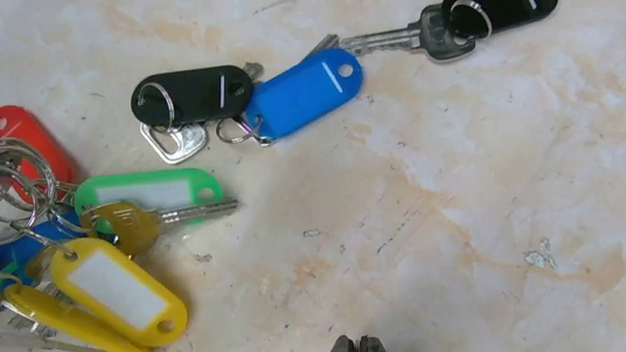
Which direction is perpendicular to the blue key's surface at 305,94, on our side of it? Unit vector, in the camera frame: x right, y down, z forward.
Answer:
x=-0.06, y=-0.28, z=-0.96
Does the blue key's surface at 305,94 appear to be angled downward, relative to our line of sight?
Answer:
no
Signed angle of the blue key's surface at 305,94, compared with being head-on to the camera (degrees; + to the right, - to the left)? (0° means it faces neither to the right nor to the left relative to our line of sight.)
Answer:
-4
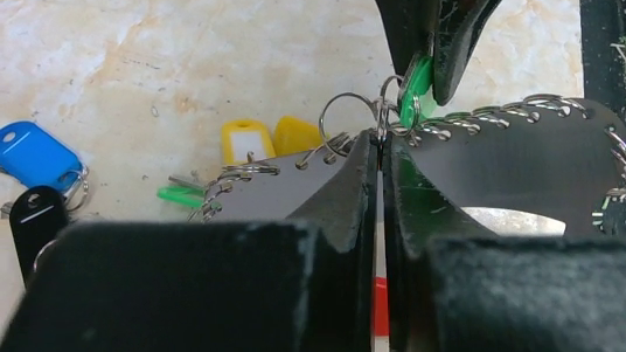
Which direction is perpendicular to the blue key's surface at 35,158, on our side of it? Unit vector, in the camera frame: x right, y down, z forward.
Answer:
x=-0.04, y=-0.41, z=-0.91
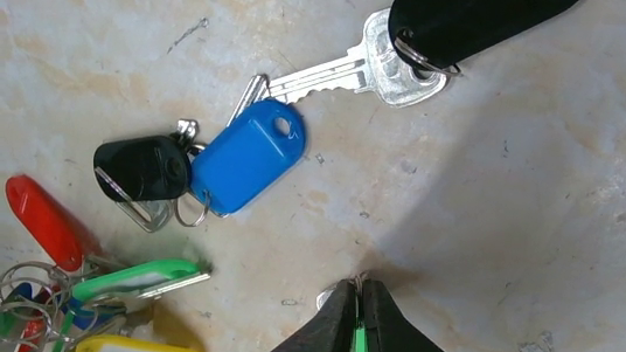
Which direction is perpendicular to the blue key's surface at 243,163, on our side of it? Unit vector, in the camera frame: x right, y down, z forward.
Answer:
x=-0.37, y=0.34, z=-0.86
